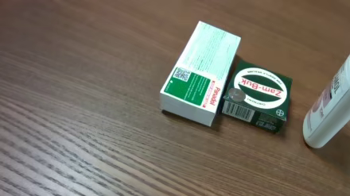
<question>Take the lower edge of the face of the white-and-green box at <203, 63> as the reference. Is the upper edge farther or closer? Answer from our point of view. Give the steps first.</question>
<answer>Normal (right, down, forward): x=0.06, y=-0.65, z=-0.76
Result: Farther.</answer>
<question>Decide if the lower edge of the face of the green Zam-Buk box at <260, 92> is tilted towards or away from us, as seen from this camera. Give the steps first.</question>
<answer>Normal (right, down, forward): x=-0.01, y=-0.65, z=-0.76
Result: Towards.</answer>
